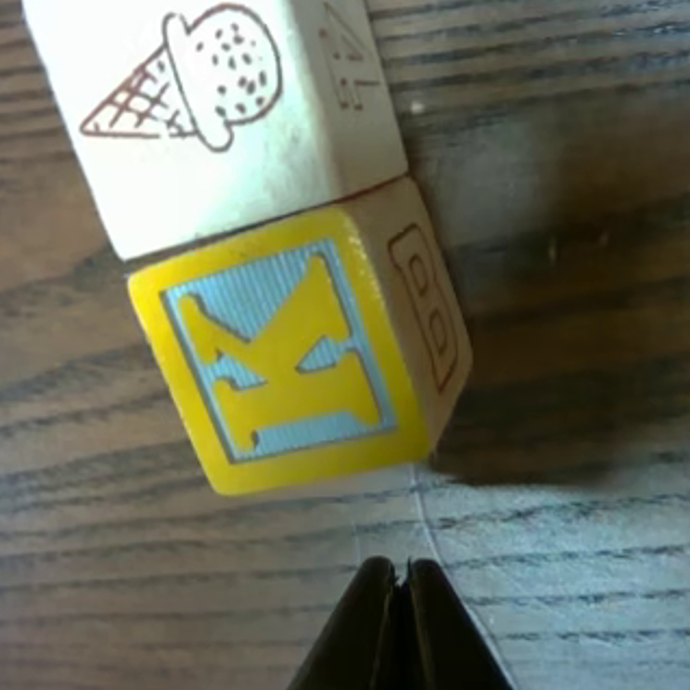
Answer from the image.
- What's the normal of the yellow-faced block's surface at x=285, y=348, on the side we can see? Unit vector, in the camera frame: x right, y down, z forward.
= x=-0.29, y=0.31, z=-0.91
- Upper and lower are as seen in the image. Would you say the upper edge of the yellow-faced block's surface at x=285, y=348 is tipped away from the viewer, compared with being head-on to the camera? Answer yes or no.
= no
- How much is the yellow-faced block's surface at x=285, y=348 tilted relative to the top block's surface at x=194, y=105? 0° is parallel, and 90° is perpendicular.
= 1°
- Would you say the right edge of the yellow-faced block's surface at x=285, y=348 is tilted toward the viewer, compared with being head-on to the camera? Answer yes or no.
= yes
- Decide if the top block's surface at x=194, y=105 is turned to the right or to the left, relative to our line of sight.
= to the left
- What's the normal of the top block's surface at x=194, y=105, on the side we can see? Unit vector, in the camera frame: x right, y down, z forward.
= x=-0.29, y=0.31, z=-0.91
